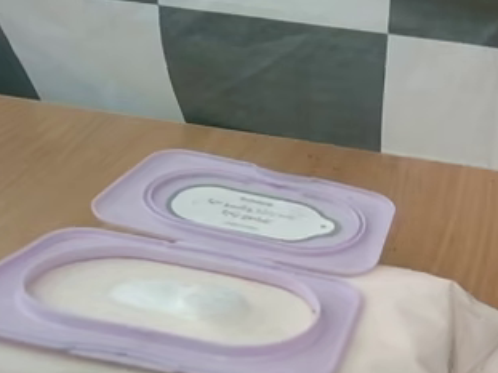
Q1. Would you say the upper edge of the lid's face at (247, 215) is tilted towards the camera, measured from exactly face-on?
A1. no

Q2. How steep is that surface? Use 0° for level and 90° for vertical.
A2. 9 deg

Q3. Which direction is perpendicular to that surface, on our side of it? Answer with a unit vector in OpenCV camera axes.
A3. (0.04, -0.88, -0.47)

